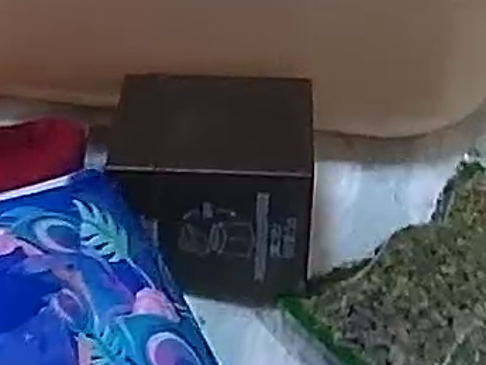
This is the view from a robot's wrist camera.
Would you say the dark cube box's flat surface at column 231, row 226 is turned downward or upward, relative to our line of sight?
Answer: Down.
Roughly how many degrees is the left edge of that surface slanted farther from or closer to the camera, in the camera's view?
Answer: Farther by 2 degrees.
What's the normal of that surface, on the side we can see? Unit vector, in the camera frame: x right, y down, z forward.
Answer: x=-0.01, y=0.57, z=-0.82
